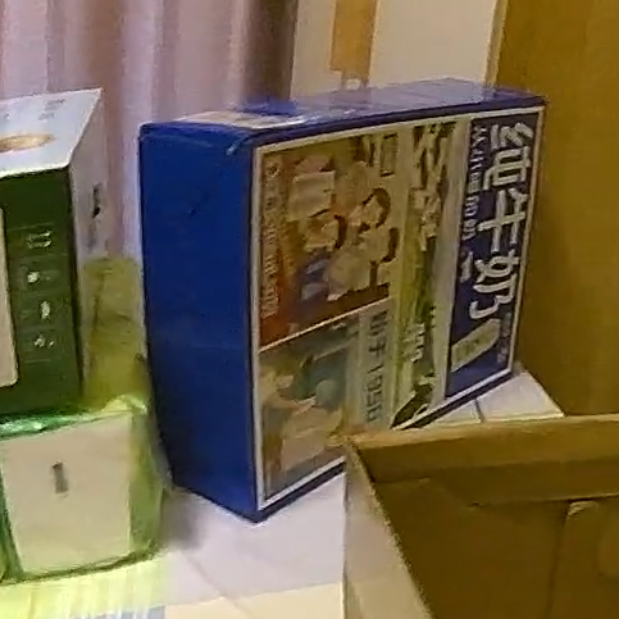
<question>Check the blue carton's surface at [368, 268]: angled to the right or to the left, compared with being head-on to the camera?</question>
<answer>right</answer>
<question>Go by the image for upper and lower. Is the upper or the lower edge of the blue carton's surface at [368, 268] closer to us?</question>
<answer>upper</answer>
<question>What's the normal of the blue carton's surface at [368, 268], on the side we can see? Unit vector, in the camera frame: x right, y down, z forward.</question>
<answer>(0.73, 0.23, -0.65)</answer>
